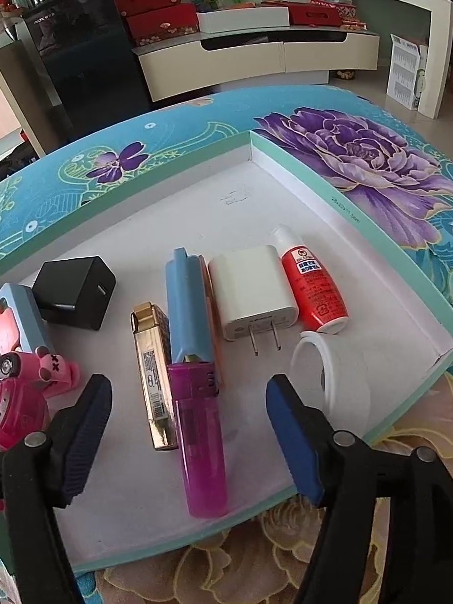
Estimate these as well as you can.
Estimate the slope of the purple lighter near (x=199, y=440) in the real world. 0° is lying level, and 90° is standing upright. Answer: 28 degrees
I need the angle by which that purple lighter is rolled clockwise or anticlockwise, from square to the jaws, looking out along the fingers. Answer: 8 degrees anticlockwise
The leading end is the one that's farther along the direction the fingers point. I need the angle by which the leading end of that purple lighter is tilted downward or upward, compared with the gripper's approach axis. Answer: 74 degrees up
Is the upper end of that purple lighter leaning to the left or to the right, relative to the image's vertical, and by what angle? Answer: 8 degrees left
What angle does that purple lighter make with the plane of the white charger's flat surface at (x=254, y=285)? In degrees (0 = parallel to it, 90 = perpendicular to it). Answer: 28 degrees
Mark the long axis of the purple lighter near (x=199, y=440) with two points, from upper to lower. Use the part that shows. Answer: (x=188, y=361) and (x=211, y=518)
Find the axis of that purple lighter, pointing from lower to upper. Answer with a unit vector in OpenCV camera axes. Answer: [-0.14, -0.99, 0.00]
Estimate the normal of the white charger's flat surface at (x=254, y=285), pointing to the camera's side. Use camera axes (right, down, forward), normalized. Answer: [-0.08, -0.46, -0.88]
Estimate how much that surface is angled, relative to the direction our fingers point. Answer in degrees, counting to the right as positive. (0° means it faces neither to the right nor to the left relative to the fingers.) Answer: -15
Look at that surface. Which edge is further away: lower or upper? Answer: Upper
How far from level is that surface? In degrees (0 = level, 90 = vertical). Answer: 1 degree
